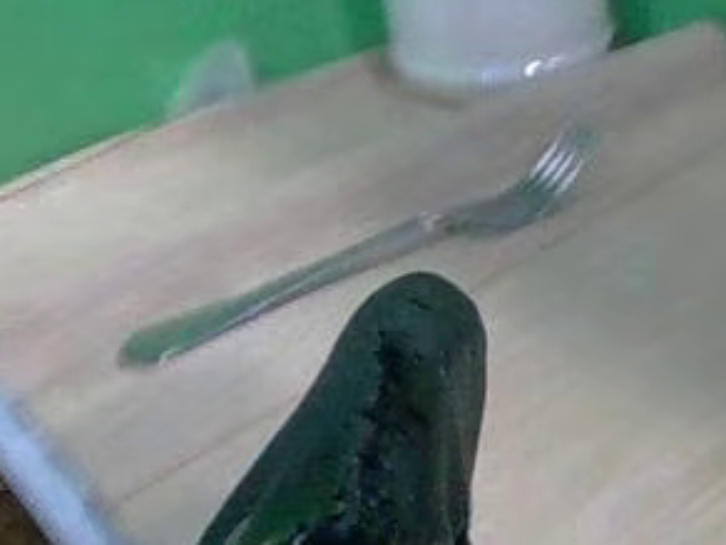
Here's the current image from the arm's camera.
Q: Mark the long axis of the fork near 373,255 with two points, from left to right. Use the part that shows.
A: 117,354 and 607,165
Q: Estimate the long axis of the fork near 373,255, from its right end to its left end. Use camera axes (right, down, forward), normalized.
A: [-0.91, 0.36, -0.20]
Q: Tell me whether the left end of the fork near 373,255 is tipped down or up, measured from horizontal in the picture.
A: Down
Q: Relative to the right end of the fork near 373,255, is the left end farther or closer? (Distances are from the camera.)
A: Closer
